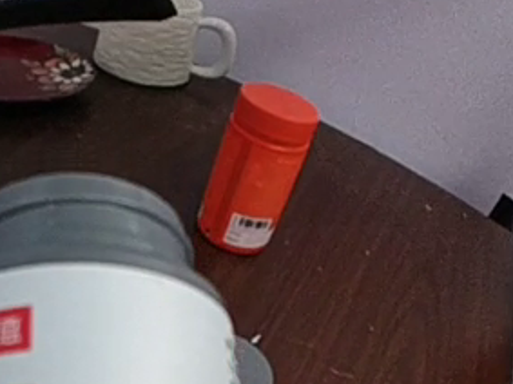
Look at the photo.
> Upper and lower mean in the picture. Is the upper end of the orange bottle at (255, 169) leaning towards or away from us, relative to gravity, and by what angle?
1 deg away from us.
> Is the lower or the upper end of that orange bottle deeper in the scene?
The lower end.
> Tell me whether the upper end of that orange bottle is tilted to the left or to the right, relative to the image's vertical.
To the right.
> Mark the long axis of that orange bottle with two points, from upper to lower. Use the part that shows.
(285, 89) and (224, 248)
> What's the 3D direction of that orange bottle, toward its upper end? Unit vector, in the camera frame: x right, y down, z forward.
x=0.34, y=-0.82, z=-0.47
